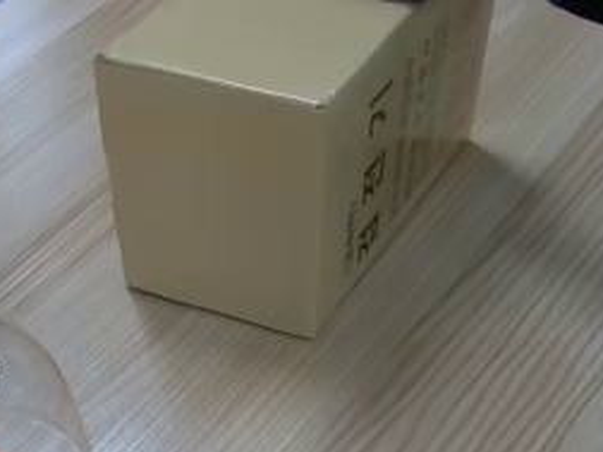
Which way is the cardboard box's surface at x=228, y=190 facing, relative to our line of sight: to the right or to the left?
Left
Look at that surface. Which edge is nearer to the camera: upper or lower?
Upper
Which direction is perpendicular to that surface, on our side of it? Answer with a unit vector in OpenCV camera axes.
[-0.43, 0.49, -0.76]
